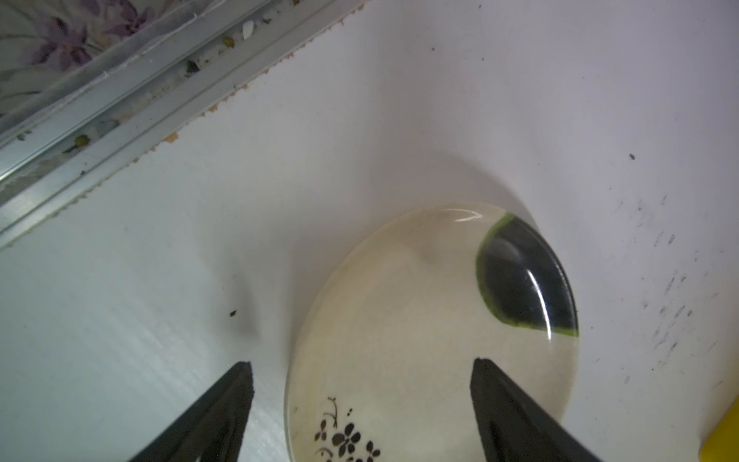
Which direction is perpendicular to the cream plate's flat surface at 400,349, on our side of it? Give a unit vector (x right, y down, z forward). (0.30, 0.10, -0.95)
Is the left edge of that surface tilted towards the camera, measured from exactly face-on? Yes
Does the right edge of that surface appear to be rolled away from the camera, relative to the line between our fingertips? Yes
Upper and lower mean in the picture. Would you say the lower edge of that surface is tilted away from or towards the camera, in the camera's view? Away from the camera
